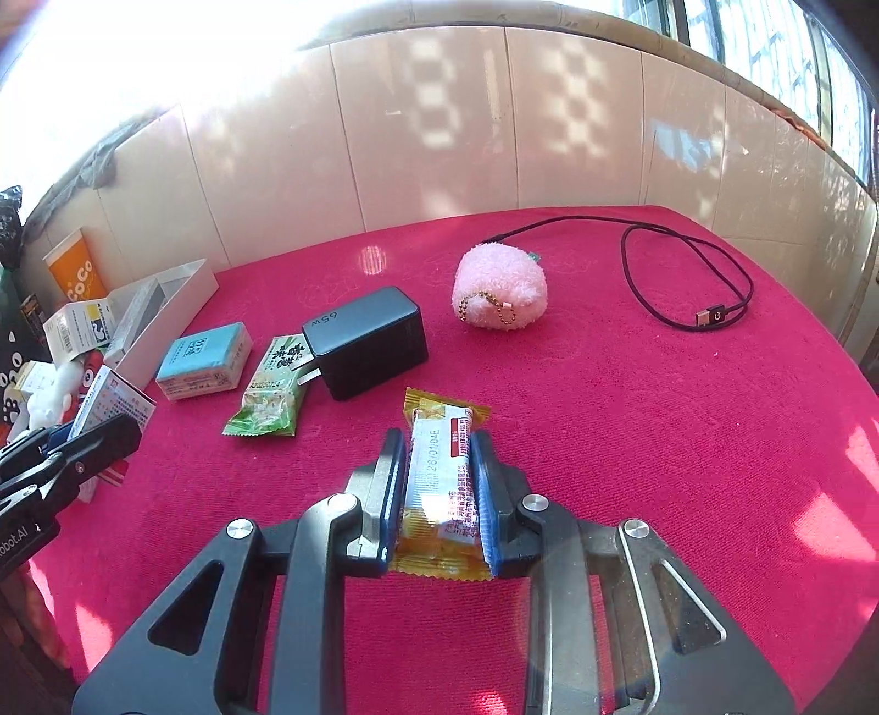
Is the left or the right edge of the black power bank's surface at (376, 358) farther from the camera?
Right

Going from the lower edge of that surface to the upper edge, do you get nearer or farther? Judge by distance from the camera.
Nearer

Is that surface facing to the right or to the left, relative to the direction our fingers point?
Right

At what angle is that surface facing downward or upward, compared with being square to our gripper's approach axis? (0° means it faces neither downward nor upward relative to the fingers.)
Down by 21°

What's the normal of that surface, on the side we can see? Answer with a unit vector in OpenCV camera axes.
[0.50, 0.51, -0.70]

